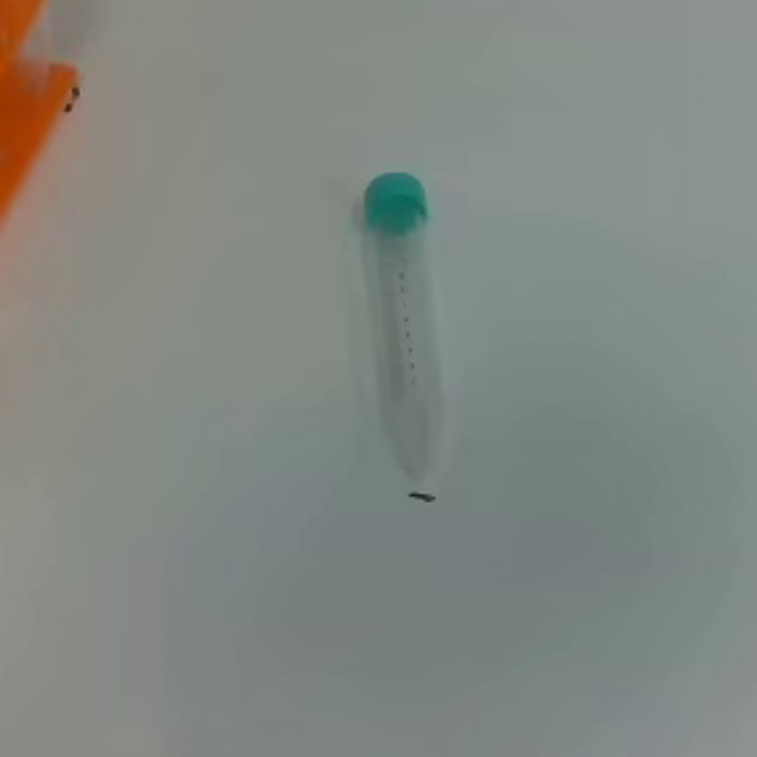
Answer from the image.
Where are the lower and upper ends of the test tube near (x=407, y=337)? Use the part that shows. (x=425, y=501) and (x=388, y=173)
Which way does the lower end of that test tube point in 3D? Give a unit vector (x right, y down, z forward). (0.07, 0.76, -0.64)
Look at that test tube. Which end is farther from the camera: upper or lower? Upper.
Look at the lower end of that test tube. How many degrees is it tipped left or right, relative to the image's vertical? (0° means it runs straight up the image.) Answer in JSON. {"direction": "right", "degrees": 6}
